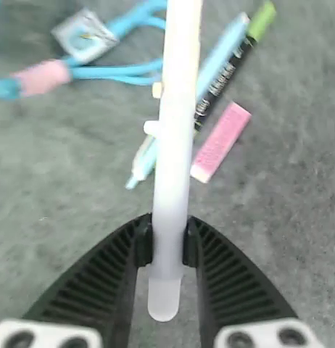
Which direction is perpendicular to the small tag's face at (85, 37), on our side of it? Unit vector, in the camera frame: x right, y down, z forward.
(0.07, 0.02, -1.00)
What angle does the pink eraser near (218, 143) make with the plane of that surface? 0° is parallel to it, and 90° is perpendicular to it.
6 degrees
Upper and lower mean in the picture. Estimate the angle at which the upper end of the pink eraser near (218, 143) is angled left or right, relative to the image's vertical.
right by 33 degrees
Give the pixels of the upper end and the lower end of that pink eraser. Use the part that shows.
(242, 107) and (195, 178)
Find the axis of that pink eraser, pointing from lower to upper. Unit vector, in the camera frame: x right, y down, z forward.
(0.54, -0.84, -0.09)
